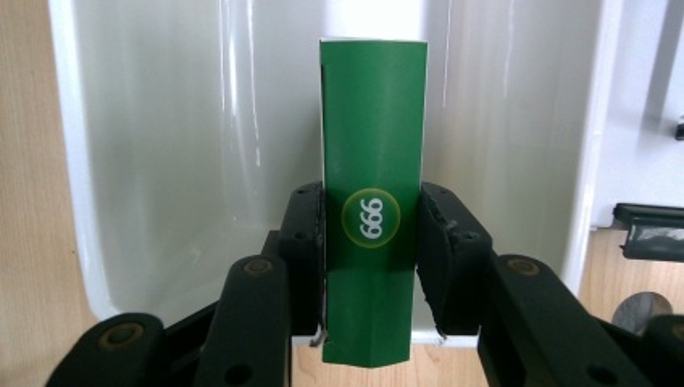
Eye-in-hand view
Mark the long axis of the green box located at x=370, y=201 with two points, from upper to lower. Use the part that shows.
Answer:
x=375, y=41 and x=365, y=366
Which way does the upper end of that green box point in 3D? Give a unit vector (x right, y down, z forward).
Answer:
[0.01, -0.98, -0.22]
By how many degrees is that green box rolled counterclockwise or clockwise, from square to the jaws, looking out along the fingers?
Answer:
0 degrees
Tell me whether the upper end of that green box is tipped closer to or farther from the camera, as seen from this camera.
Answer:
closer to the camera
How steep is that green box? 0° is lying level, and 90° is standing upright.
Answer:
2 degrees
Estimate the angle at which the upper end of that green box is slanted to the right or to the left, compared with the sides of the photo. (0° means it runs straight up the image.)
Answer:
2 degrees to the right
